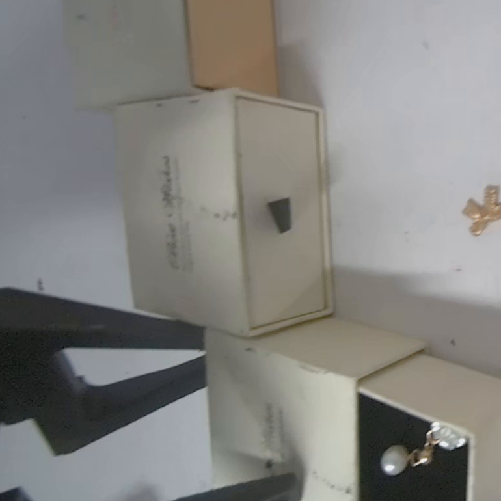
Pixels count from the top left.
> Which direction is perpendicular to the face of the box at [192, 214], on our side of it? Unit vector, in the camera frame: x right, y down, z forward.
x=-0.82, y=0.13, z=-0.56
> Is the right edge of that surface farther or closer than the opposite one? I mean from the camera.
closer
